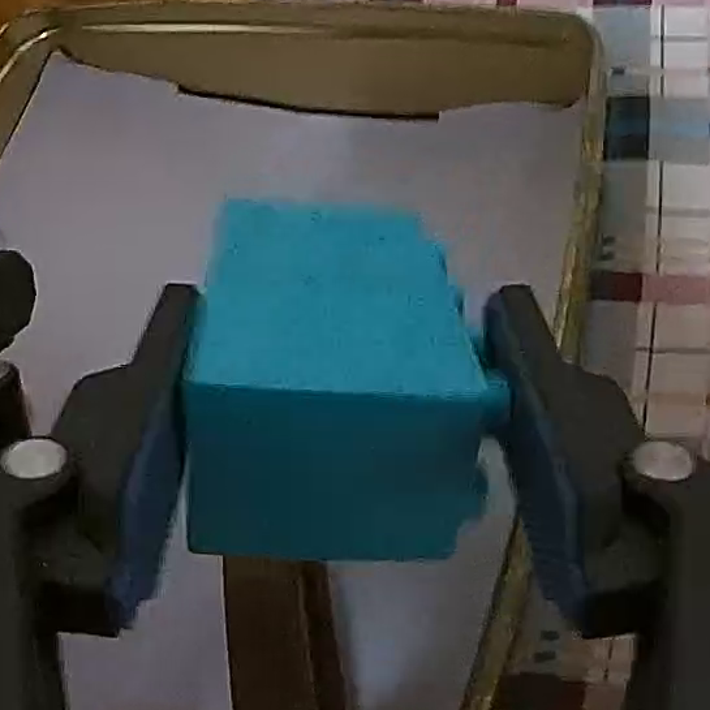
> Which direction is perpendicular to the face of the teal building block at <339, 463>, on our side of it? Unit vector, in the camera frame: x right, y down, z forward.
(0.03, 0.57, -0.82)
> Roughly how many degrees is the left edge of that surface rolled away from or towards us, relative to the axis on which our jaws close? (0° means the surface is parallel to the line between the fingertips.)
towards us by 1 degree
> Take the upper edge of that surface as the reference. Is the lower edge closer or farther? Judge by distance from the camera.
farther
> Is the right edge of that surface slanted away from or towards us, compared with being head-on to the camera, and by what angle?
away from us by 1 degree
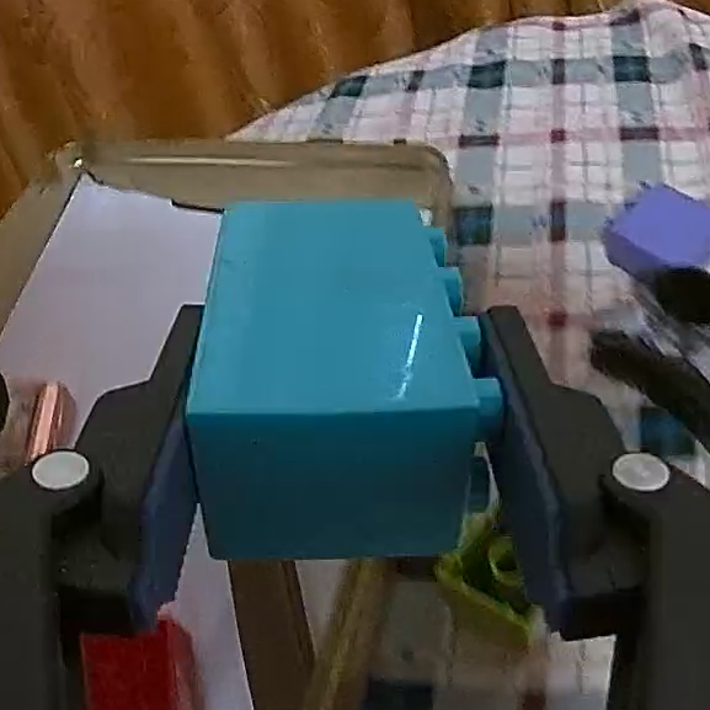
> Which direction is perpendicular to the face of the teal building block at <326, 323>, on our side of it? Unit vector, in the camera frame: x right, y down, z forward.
(0.01, -0.72, -0.69)
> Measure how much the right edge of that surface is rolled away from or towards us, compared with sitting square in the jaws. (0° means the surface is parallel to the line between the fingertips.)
0 degrees
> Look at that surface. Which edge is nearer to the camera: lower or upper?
the lower edge
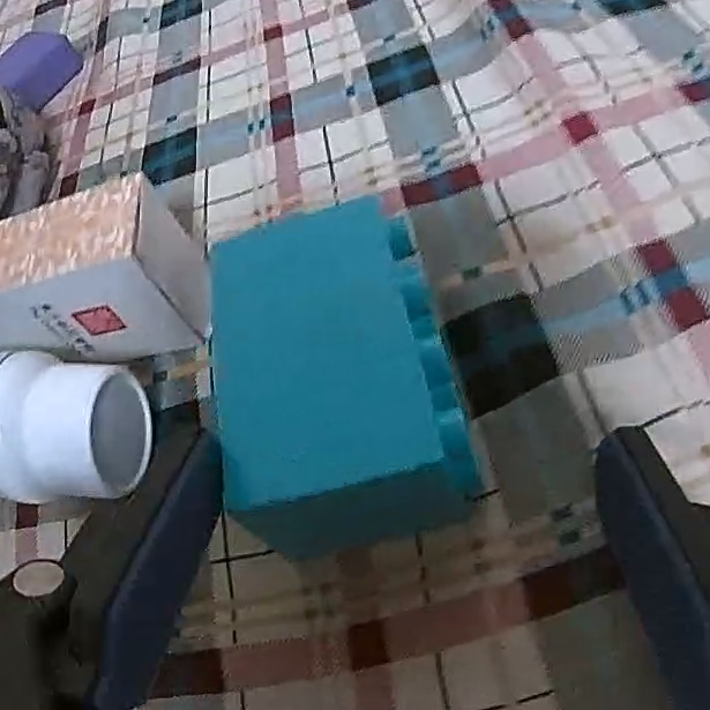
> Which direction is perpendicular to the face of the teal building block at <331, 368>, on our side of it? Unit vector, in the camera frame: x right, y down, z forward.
(-0.27, -0.55, -0.79)
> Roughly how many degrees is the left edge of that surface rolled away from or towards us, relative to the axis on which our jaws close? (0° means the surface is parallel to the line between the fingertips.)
away from us by 13 degrees
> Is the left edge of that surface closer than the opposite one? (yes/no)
no
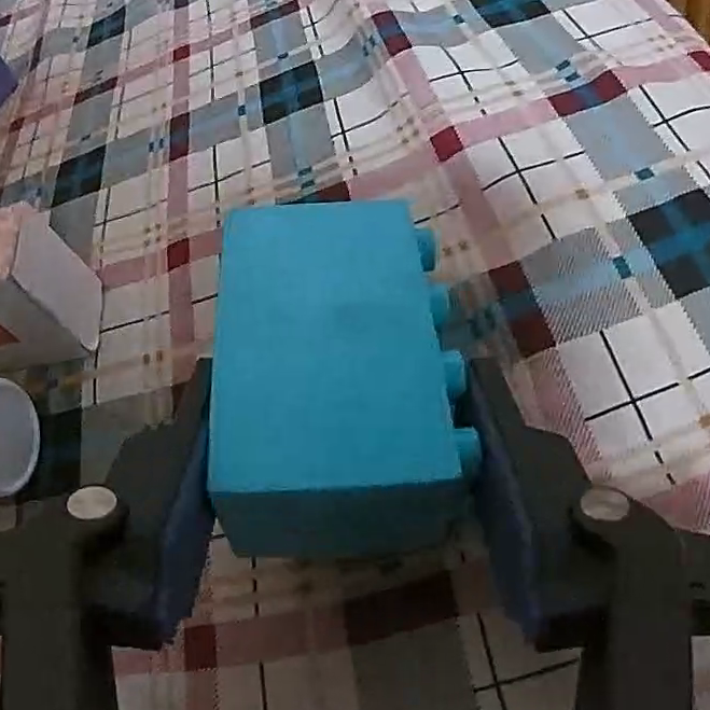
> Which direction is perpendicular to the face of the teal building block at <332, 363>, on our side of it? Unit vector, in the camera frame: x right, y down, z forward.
(-0.02, -0.59, -0.81)
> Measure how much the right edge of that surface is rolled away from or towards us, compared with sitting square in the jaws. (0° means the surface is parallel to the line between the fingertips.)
towards us by 2 degrees
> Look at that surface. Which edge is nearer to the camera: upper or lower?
the lower edge
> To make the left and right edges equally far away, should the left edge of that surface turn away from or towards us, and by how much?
turn it towards us by 3 degrees
